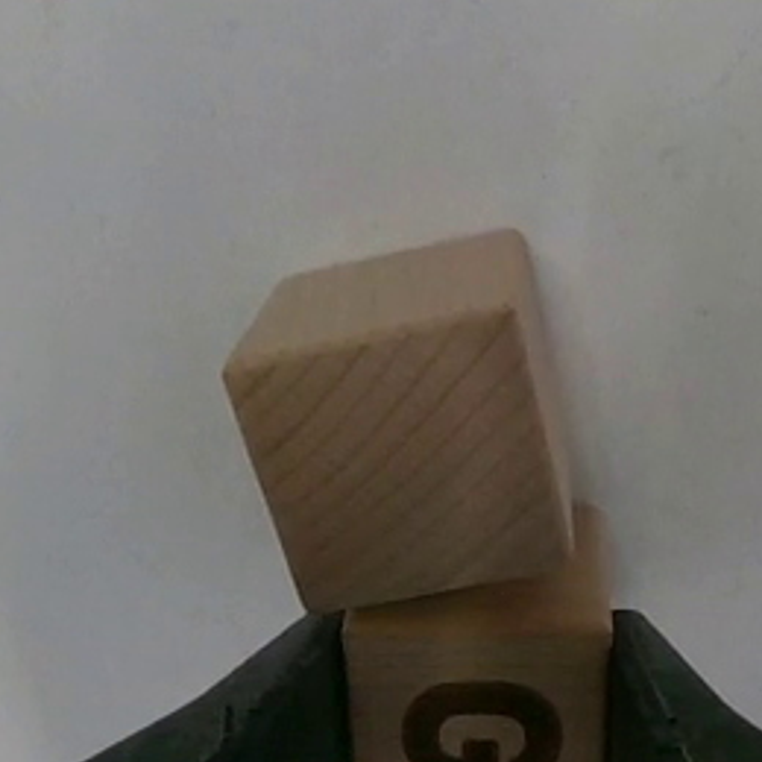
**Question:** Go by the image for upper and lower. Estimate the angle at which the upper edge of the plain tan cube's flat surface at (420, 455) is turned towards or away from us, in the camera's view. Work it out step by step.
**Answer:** Normal (right, down, forward): (-0.07, 0.48, -0.88)
Result: Towards by 32°.

